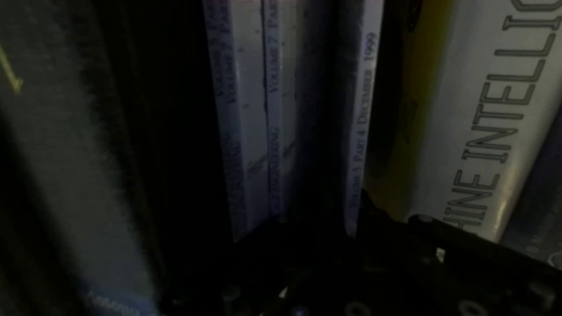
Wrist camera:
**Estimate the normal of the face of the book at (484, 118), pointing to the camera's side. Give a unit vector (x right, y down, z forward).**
[-0.32, 0.44, -0.84]

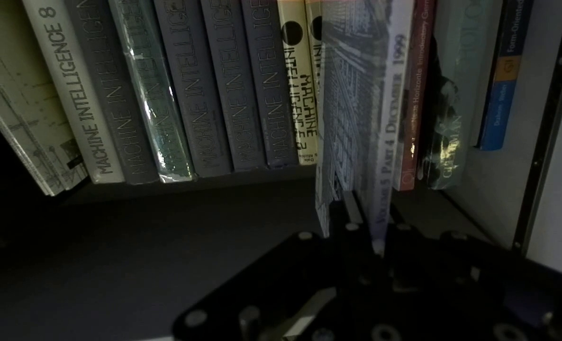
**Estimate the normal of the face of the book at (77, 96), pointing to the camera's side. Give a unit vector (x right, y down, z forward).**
[-0.04, 0.43, -0.90]

